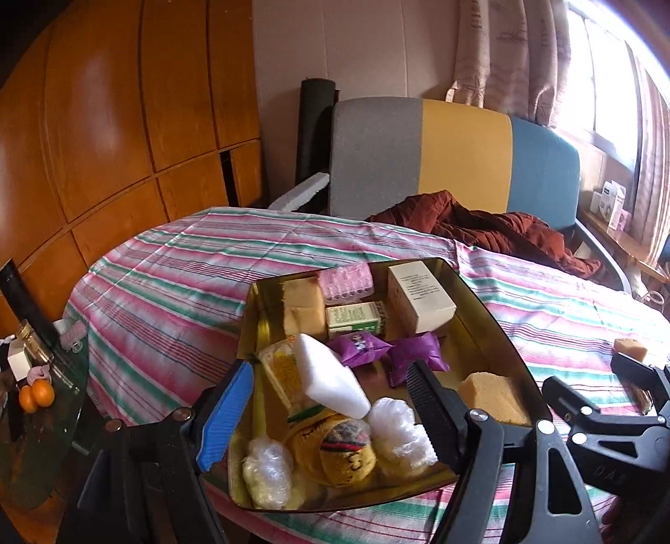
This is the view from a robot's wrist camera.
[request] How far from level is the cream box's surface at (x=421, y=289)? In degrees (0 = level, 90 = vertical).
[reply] 5°
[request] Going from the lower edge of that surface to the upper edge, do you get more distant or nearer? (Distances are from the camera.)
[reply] more distant
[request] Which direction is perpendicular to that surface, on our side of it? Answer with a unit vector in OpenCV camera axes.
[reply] [-0.13, -0.80, -0.59]
